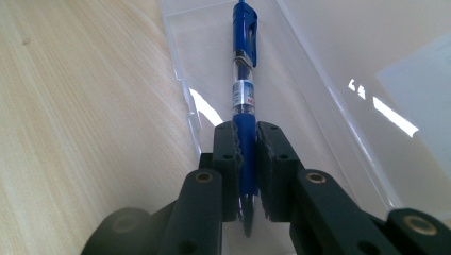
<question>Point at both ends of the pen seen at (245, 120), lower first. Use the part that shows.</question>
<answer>(249, 236) and (242, 0)</answer>
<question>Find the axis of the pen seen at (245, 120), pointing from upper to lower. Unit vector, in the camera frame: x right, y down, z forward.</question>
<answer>x=-0.01, y=0.92, z=-0.39</answer>
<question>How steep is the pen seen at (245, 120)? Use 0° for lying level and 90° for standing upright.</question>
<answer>2 degrees</answer>
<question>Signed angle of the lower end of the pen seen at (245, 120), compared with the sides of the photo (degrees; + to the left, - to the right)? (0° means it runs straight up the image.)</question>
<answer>-2</answer>
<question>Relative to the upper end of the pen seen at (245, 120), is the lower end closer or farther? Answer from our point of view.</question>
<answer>closer</answer>
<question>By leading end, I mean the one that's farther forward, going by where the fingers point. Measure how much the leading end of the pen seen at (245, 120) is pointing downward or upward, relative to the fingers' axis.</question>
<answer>upward by 50 degrees</answer>
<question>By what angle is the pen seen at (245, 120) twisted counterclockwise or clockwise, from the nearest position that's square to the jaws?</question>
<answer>0 degrees</answer>
